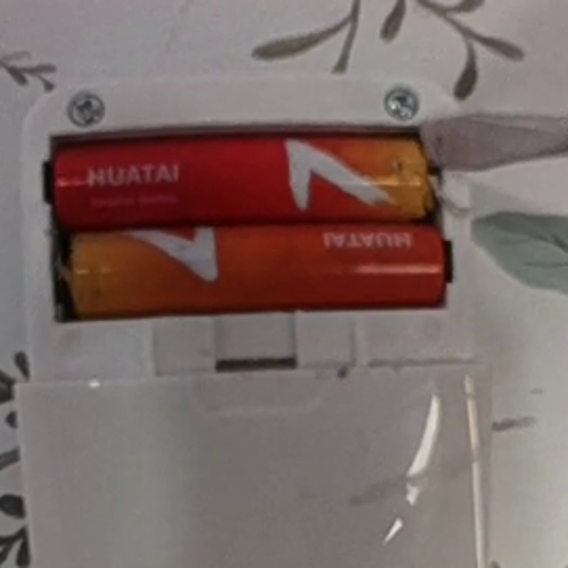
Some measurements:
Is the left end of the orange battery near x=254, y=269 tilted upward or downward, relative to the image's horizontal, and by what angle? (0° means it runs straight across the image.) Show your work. Ends: left x=61, y=280; right x=447, y=265
Result: down by 2°
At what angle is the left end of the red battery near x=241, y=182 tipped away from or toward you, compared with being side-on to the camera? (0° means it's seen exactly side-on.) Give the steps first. Ends: left x=50, y=190; right x=433, y=184
Axis, right to left (right, down, forward): (-0.99, 0.02, -0.10)
Result: toward by 3°
